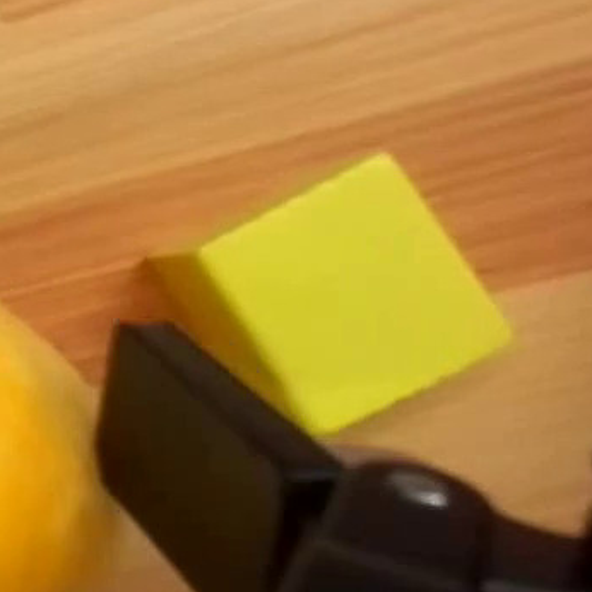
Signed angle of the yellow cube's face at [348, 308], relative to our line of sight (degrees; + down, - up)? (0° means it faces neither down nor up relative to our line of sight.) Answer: 3
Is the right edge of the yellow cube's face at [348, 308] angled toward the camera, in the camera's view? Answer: no
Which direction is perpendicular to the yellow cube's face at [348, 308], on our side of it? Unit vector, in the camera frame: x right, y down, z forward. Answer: [0.27, 0.04, -0.96]
